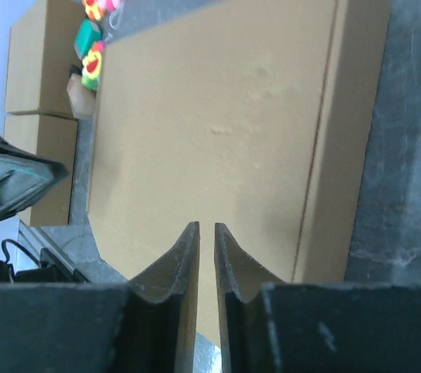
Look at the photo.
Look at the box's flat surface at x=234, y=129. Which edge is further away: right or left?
left
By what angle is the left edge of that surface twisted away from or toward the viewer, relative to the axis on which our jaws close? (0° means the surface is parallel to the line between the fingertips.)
away by 45°
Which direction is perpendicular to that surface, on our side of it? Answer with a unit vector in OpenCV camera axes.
x=-0.71, y=-0.03, z=-0.71
